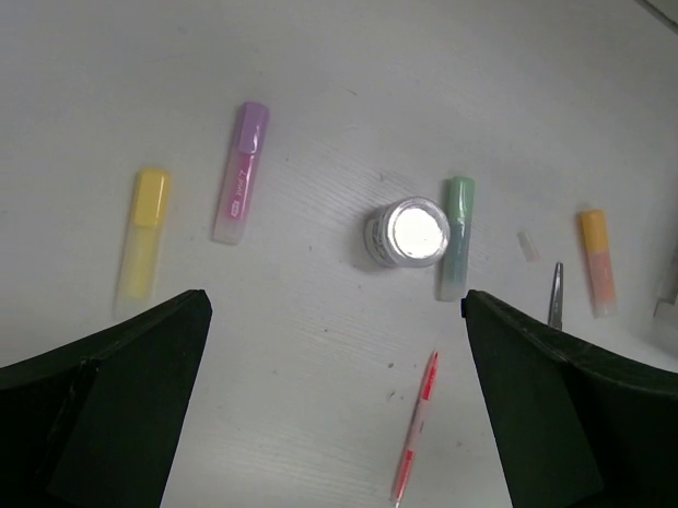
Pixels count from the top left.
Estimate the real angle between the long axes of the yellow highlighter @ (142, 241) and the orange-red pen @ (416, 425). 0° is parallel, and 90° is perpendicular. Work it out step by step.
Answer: Ends: upper (155, 168); lower (128, 316)
Axis, lower to upper (right, down, forward): (0.18, -0.98, -0.02)
Other ends: upper (436, 351); lower (394, 507)
Other axis, lower to upper: (0.28, -0.96, 0.08)
Result: 8°.
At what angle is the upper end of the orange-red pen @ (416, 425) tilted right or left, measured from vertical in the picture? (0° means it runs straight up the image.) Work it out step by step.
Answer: Ends: upper (436, 351); lower (394, 507)
Result: Right by 15°.
